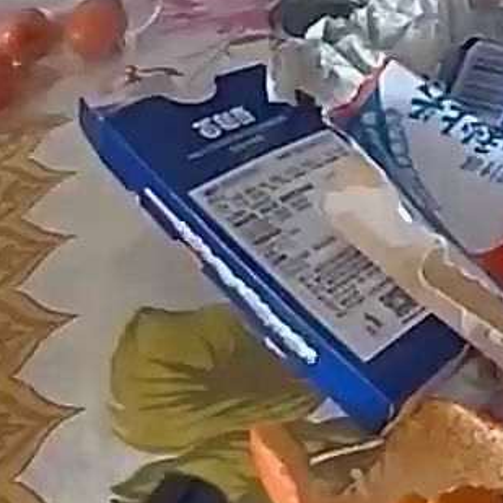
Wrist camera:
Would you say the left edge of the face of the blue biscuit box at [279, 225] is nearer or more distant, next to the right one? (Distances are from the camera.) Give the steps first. Normal (right, down, forward): x=0.17, y=-0.67, z=-0.72
Result: Nearer
